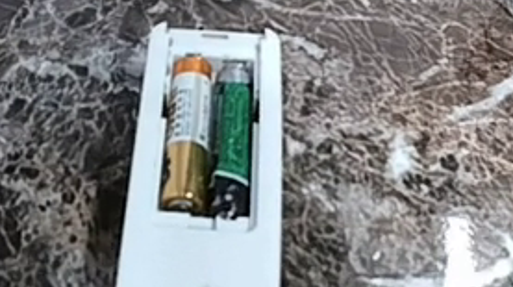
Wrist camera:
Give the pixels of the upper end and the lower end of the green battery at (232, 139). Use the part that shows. (234, 61) and (230, 217)
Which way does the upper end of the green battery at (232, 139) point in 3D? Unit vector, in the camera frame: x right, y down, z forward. [0.01, -0.84, 0.54]
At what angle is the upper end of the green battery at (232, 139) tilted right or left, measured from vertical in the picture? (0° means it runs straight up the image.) 2 degrees right
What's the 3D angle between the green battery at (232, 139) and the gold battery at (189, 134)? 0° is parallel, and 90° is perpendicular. 1 degree
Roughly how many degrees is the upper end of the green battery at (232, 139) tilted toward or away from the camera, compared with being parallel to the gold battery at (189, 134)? 1 degree toward
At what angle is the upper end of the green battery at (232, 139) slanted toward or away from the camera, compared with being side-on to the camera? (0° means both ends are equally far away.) 33 degrees away
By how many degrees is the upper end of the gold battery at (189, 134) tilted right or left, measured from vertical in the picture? 3 degrees right
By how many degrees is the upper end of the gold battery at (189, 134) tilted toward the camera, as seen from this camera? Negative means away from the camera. -34
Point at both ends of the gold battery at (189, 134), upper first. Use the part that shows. (193, 56) and (185, 213)
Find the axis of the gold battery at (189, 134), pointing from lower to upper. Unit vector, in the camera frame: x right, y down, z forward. [-0.01, -0.84, 0.54]
